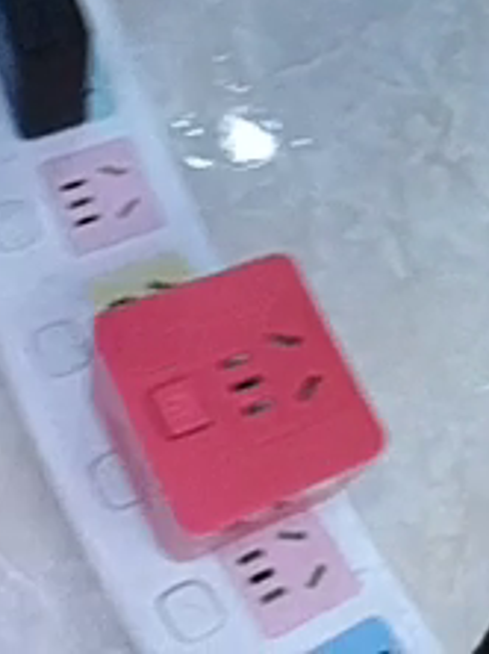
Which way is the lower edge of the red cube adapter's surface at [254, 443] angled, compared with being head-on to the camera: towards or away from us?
Towards.
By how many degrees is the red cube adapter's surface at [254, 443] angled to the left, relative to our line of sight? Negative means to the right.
-7
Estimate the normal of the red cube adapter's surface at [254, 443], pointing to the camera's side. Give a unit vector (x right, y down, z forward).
[0.13, -0.34, -0.93]
